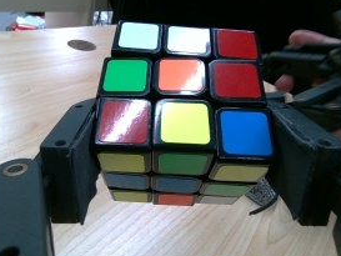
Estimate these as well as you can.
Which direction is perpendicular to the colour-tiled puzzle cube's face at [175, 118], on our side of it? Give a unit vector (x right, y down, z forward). (0.06, -0.42, -0.90)
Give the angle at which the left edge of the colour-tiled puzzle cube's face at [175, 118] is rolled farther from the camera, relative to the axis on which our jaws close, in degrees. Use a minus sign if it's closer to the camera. 0
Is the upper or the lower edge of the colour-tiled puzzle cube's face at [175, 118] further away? Upper.
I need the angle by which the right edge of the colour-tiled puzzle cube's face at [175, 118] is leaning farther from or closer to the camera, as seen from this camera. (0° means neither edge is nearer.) 5° farther.
